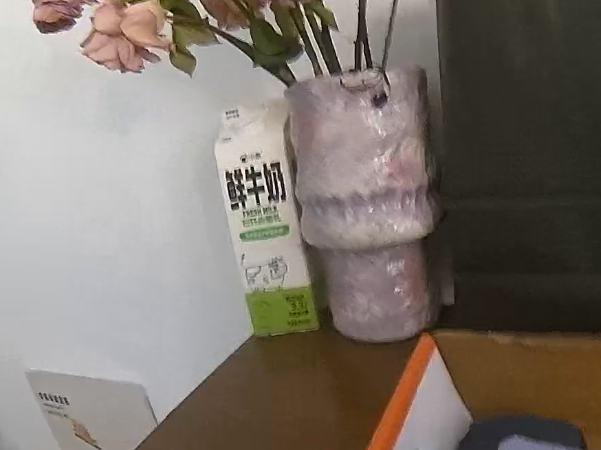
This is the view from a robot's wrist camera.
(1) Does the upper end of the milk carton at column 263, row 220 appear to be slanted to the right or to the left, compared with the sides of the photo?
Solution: Left.
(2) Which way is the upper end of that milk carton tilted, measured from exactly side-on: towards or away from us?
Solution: Towards.
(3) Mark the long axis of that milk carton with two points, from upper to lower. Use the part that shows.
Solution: column 246, row 105 and column 286, row 335
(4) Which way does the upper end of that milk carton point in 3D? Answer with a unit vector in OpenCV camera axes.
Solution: x=-0.17, y=-0.97, z=-0.18
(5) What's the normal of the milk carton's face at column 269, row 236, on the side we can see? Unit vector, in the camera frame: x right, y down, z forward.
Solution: x=-0.23, y=0.22, z=-0.95
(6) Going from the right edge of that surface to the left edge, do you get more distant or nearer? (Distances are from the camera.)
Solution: More distant.
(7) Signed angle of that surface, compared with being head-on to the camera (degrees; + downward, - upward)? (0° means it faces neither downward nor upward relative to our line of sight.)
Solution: 15
